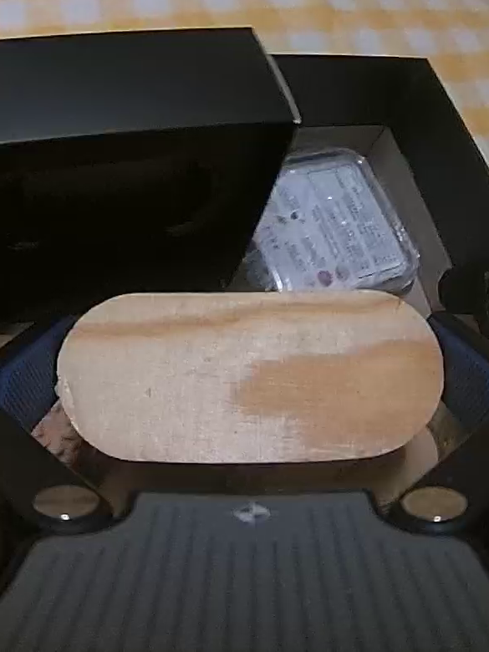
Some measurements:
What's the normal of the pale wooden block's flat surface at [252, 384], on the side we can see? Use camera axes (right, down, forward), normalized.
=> x=-0.03, y=-0.30, z=-0.95
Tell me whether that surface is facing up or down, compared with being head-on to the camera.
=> Up
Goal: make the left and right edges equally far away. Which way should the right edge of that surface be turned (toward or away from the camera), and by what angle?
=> Turn it away from the camera by 1 degree
